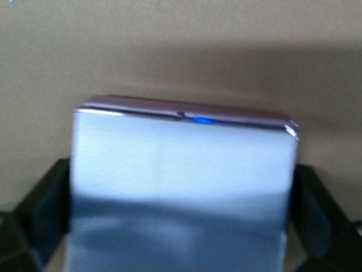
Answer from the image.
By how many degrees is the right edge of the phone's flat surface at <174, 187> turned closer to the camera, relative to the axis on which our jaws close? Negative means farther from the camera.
3

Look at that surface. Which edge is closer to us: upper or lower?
upper

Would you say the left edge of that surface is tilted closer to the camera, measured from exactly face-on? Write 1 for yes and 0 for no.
0

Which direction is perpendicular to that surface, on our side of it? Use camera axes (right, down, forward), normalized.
x=-0.12, y=0.30, z=-0.95

